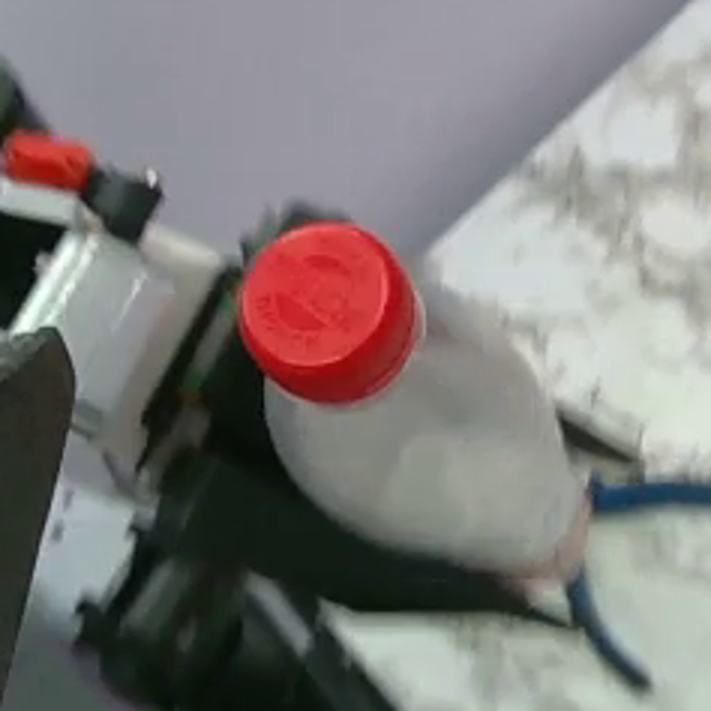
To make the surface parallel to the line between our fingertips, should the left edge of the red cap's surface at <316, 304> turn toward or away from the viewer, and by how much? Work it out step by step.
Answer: Normal (right, down, forward): [-0.24, -0.23, -0.94]
Line between the fingertips: [1.00, -0.01, -0.10]
Result: turn it toward the viewer by 8 degrees
